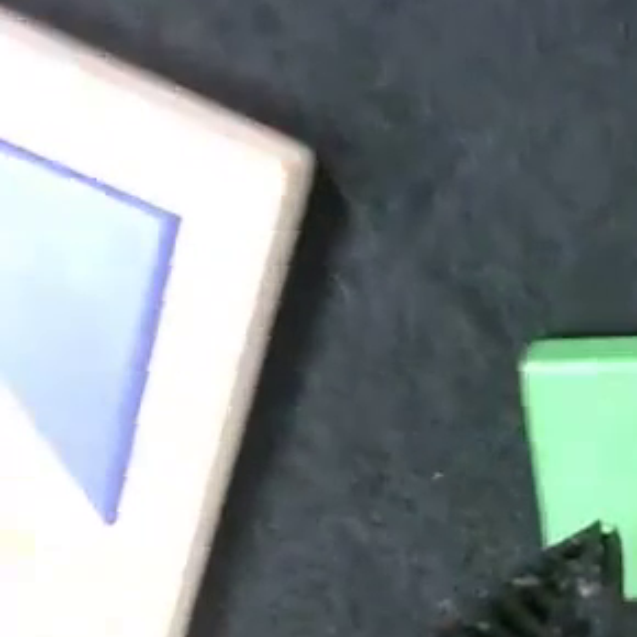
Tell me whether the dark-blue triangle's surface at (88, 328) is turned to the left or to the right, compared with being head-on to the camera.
to the left

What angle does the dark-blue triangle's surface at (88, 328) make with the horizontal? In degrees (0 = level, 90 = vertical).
1 deg

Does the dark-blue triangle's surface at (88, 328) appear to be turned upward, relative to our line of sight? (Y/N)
N

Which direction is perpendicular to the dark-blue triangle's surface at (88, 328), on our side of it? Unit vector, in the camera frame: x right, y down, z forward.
[-0.34, 0.38, -0.86]

